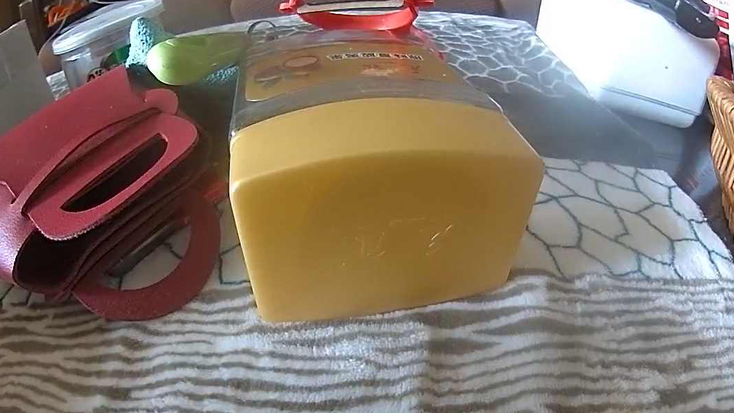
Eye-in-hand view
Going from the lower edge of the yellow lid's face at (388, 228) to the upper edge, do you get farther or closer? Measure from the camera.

closer

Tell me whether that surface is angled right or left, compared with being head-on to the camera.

right

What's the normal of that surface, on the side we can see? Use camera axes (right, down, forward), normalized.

x=0.21, y=0.57, z=-0.80

